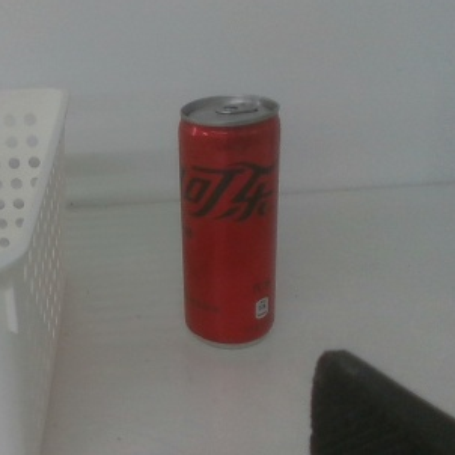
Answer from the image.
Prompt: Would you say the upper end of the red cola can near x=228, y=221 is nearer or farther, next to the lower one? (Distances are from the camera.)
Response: Nearer

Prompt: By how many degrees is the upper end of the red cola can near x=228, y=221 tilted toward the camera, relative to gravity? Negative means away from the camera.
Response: 2

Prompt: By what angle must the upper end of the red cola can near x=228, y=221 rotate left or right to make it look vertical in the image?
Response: Turn it right by 1°

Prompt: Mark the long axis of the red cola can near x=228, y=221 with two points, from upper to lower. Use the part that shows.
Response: x=227, y=96 and x=230, y=345

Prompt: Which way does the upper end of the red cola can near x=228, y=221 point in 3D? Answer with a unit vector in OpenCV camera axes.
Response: x=-0.02, y=-0.88, z=-0.48

